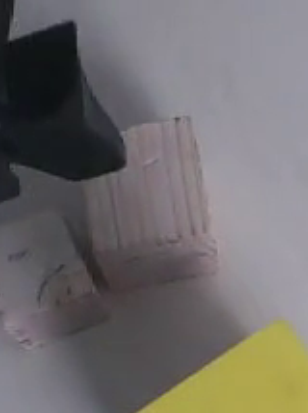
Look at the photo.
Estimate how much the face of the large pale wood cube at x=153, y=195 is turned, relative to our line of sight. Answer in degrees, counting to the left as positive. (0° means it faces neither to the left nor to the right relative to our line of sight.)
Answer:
7
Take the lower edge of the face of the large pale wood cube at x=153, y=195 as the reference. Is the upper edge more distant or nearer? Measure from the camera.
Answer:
more distant
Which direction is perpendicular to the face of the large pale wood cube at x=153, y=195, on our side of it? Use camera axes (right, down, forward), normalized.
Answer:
[-0.12, -0.36, -0.93]
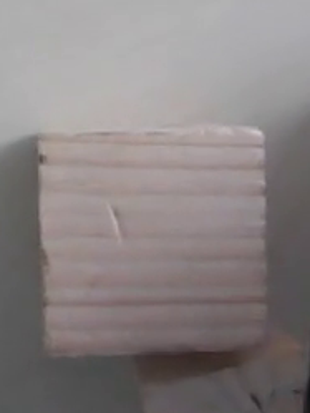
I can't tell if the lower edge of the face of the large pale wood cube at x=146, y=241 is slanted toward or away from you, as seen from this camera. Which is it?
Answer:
away from me
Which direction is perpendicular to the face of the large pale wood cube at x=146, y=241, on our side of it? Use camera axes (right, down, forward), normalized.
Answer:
[0.14, 0.10, -0.98]
